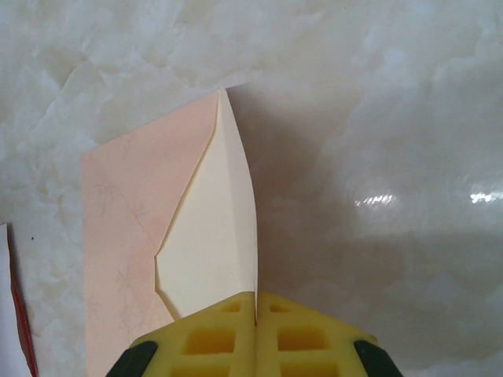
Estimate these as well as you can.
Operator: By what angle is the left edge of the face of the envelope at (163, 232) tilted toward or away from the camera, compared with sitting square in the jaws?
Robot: Away by 29 deg
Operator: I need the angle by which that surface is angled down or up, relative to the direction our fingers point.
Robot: Up by 25 deg
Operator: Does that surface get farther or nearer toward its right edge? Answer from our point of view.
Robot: Nearer
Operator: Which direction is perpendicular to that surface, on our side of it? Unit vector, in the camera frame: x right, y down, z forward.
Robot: [-0.49, 0.01, -0.87]
